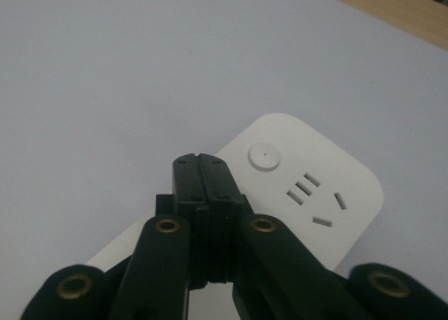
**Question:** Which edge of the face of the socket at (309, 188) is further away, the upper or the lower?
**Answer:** The upper edge

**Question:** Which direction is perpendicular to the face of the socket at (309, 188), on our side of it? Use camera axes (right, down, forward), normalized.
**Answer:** x=0.16, y=-0.49, z=-0.86

